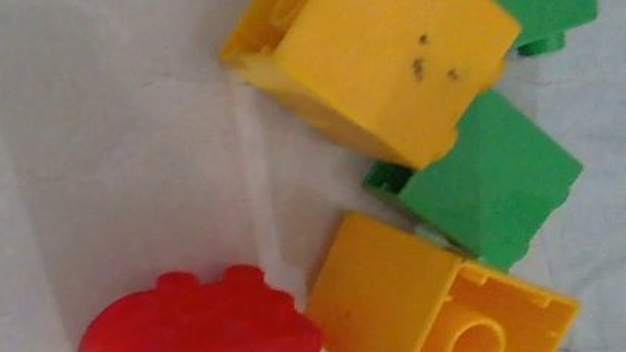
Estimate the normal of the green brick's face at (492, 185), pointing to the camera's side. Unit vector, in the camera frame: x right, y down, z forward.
[0.43, 0.21, -0.88]
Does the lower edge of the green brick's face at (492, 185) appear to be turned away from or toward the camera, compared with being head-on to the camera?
away from the camera
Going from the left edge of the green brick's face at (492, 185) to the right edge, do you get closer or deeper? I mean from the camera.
deeper
